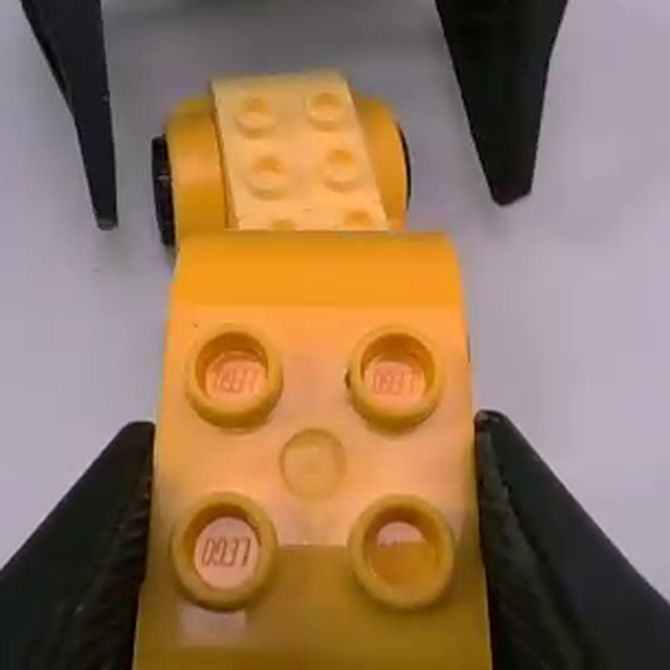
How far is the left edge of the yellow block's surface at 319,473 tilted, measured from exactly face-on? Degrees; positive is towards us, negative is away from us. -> 1
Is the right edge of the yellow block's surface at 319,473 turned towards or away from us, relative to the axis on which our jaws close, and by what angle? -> away from us by 1°
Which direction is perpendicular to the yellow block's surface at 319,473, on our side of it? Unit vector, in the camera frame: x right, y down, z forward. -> x=0.04, y=-0.22, z=-0.97
